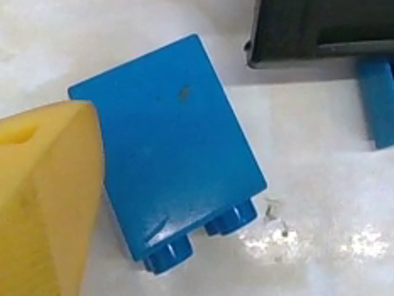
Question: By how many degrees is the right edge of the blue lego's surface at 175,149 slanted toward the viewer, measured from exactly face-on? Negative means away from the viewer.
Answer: -5

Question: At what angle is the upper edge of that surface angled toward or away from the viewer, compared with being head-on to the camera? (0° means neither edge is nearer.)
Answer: 7 deg away from the viewer

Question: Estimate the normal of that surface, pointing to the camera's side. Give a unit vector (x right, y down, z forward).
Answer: (0.12, -0.13, -0.98)

